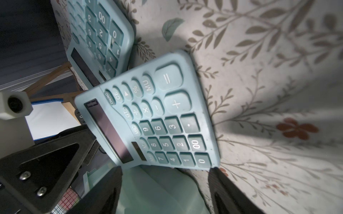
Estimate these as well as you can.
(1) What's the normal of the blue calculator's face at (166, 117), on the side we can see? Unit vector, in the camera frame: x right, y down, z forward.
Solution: (-0.39, 0.50, -0.78)
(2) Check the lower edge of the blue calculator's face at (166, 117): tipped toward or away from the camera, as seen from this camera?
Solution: Away from the camera
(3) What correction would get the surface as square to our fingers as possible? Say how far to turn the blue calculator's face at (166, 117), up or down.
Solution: Turn it up by 6°
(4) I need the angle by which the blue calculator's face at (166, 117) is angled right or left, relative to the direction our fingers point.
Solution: Left by 25°
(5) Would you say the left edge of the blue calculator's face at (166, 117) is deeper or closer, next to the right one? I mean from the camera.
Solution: Deeper
